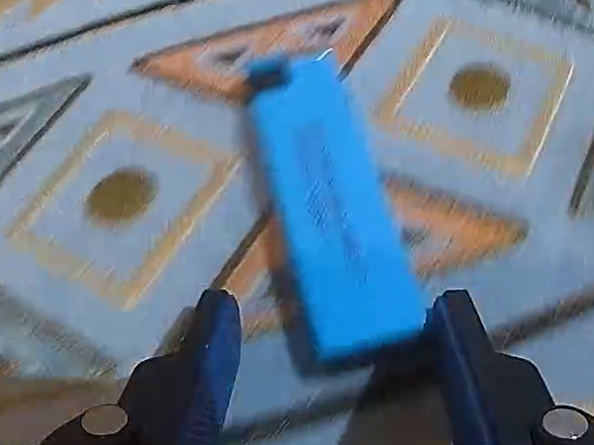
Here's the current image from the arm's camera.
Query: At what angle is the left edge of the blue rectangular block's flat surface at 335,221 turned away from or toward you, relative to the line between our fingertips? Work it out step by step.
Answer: Normal (right, down, forward): [-0.08, -0.43, -0.90]
Line between the fingertips: [1.00, 0.01, -0.04]
Result: 3 degrees away.
